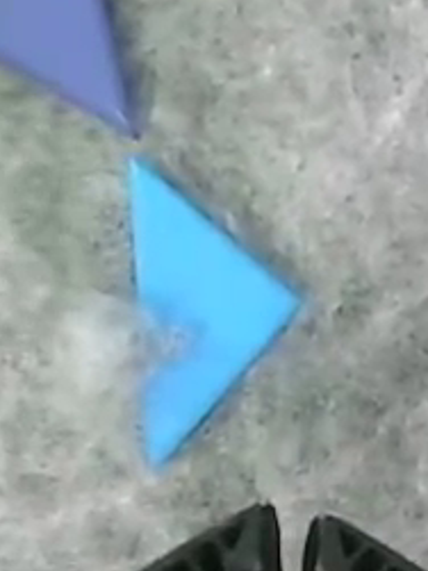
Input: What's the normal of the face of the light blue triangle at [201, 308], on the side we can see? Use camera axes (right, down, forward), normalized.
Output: x=-0.17, y=-0.08, z=-0.98
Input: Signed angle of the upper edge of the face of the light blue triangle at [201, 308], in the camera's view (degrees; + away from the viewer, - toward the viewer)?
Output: 3
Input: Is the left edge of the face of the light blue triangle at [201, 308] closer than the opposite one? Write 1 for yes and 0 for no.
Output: 0
